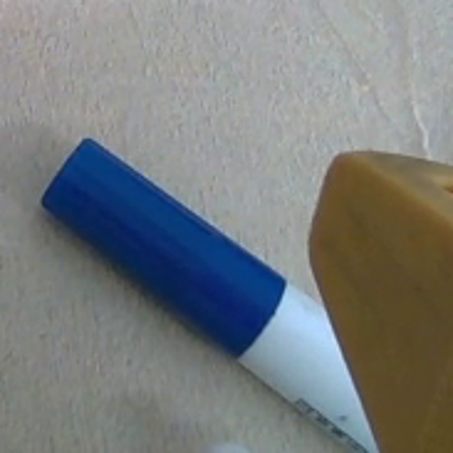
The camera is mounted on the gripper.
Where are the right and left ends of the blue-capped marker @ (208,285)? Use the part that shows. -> (388,432) and (61,165)
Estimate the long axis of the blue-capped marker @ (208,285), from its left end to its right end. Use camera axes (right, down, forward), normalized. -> (0.80, 0.60, 0.03)
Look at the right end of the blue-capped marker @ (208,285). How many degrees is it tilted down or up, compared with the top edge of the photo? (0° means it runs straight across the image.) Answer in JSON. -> {"direction": "down", "degrees": 39}
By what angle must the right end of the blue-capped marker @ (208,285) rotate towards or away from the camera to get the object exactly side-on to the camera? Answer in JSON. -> {"turn": "towards", "degrees": 3}
